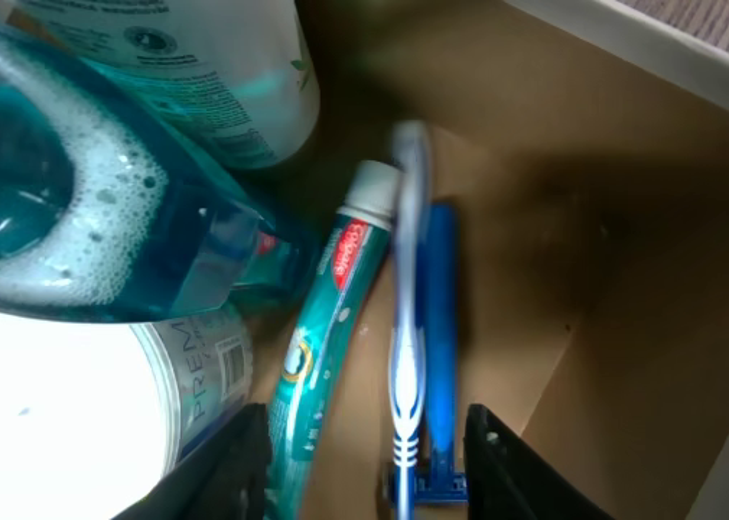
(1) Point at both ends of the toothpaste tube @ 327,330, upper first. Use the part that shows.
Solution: 381,163 and 267,518
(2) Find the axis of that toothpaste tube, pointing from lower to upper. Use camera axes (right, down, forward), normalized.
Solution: x=0.31, y=-0.95, z=0.08
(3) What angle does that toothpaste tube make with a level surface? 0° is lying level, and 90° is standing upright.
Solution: 4 degrees
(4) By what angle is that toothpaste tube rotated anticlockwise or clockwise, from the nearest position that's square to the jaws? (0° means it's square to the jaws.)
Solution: clockwise by 20 degrees
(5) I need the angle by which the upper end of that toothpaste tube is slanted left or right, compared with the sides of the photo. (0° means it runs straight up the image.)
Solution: right by 18 degrees
